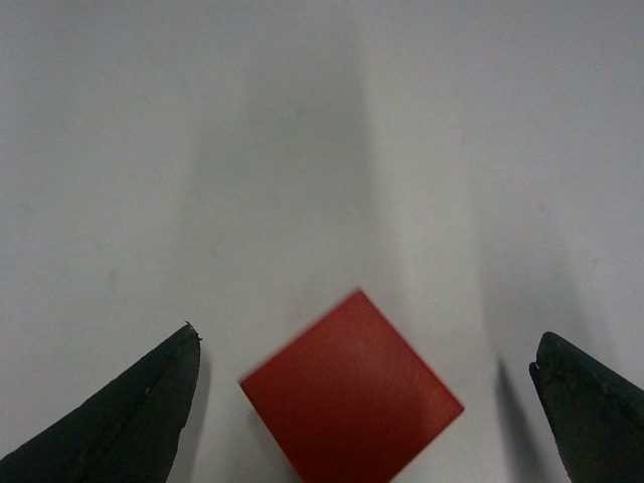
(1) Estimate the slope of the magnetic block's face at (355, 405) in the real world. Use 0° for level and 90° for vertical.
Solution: 3 degrees
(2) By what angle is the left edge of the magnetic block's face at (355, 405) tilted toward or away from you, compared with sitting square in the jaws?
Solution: 1 degree away
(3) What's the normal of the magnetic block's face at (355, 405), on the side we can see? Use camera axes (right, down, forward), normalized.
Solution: x=-0.05, y=-0.43, z=-0.90
